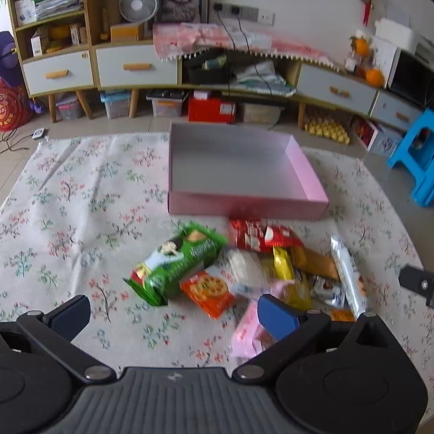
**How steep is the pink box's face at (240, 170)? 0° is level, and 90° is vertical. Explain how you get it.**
Normal (right, down, forward): x=0.16, y=-0.64, z=-0.76
Up: x=0.14, y=-0.65, z=-0.75
Result: 1 degree

